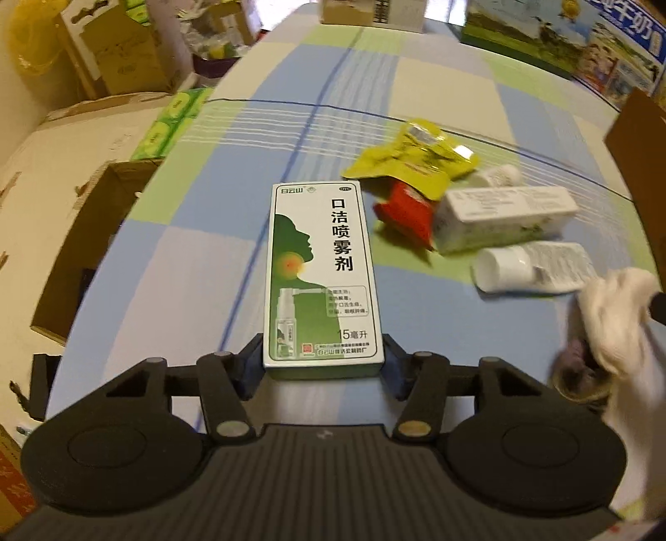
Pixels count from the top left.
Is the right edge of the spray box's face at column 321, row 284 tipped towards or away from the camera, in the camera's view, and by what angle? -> 2° towards.
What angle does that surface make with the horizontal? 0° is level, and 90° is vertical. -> 4°.
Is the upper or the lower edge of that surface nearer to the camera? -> Lower.
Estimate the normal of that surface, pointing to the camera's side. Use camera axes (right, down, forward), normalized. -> (-0.01, -0.50, -0.87)
